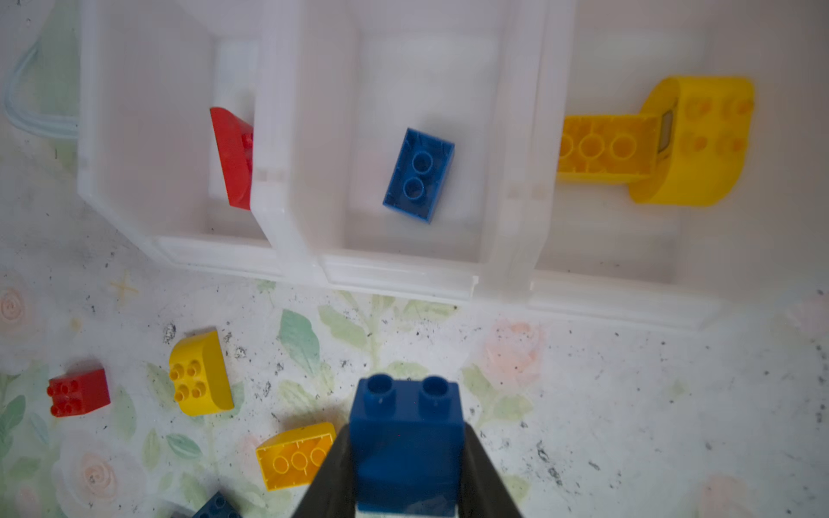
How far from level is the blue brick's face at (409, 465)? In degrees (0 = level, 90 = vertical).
9 deg
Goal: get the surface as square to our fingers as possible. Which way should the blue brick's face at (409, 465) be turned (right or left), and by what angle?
turn it 4 deg right
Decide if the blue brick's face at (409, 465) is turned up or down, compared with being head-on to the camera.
down
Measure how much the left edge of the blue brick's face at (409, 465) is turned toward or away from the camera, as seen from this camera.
4 deg away
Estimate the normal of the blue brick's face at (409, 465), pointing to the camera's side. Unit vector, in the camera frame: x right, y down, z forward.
[-0.04, 0.14, -0.99]
